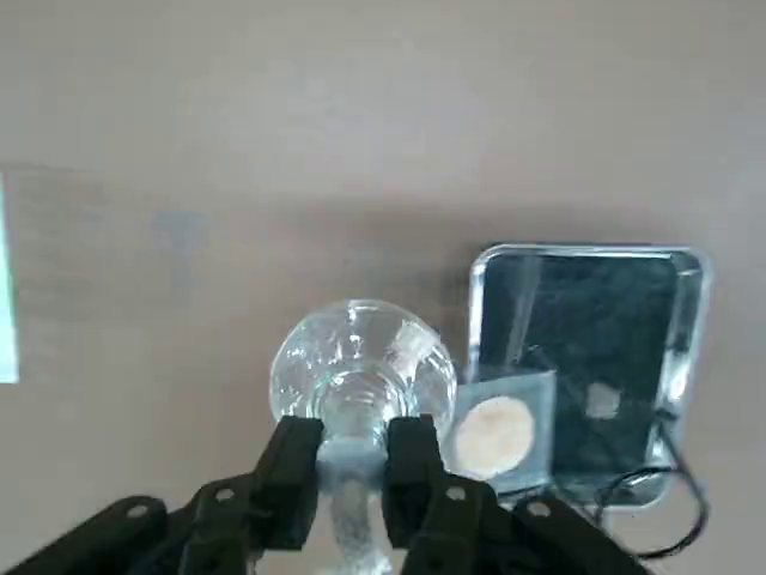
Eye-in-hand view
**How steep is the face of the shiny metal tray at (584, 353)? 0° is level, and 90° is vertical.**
0°

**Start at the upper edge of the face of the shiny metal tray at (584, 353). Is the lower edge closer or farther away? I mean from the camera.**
farther away

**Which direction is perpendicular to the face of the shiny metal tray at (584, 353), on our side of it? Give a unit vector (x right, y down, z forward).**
[-0.03, 0.23, -0.97]

